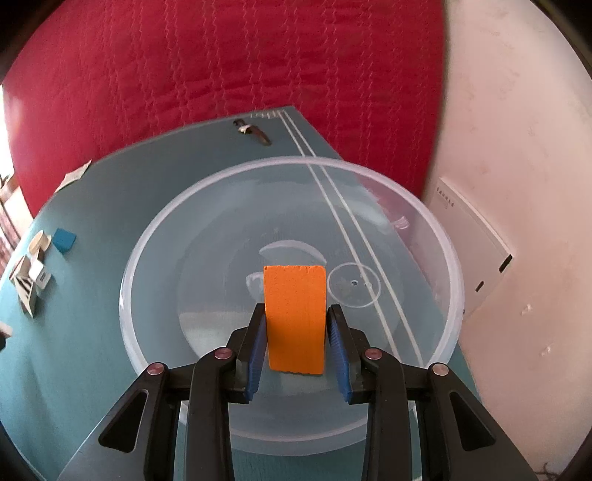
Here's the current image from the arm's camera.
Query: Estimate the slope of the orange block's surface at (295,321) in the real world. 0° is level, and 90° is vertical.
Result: 49°
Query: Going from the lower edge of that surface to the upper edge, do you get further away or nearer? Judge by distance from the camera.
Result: Nearer
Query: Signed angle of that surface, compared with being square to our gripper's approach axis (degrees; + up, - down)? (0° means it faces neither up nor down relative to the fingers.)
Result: 8
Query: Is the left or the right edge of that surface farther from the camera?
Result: Left
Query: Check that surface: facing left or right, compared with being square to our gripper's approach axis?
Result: Left
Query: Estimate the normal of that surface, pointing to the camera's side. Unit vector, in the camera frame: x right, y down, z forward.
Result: [-0.16, 0.08, -0.98]
